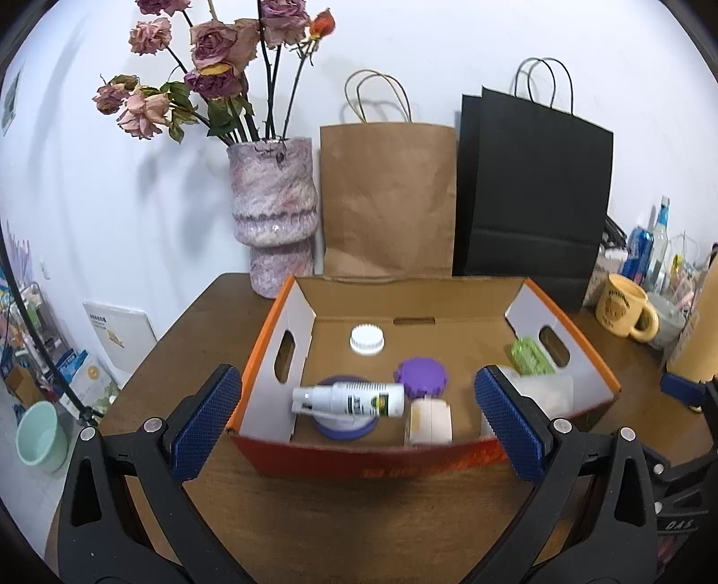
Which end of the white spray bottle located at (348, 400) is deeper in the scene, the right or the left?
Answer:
The left end.
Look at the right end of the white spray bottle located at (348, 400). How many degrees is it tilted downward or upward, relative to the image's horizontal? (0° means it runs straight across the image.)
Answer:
0°.
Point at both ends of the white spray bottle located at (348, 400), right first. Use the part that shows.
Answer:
(404, 398) and (291, 399)
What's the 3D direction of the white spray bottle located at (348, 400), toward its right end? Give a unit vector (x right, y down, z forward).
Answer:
[0.96, -0.12, -0.23]
